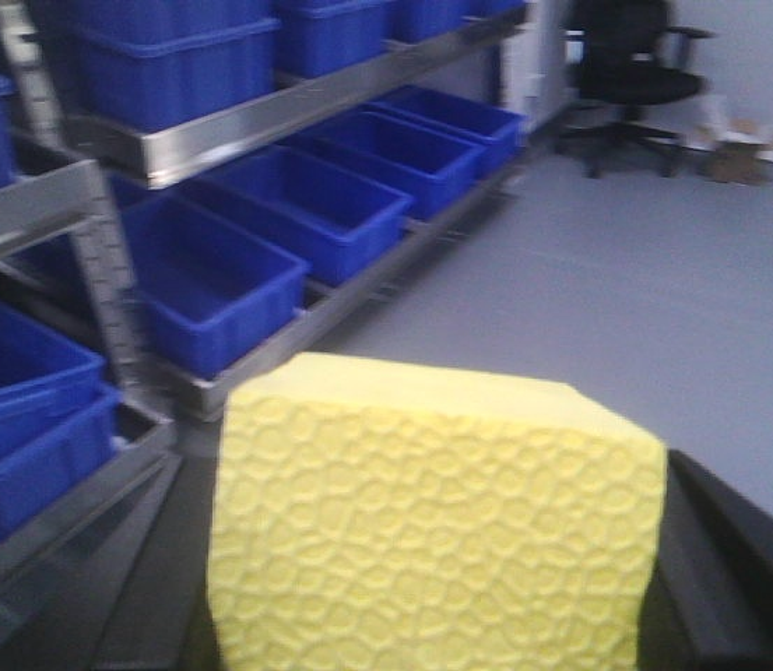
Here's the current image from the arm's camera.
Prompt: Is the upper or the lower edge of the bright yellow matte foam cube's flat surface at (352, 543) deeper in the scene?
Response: The lower edge

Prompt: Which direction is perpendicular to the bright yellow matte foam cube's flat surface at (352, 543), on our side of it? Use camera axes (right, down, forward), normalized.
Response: (0.02, 0.18, -0.98)

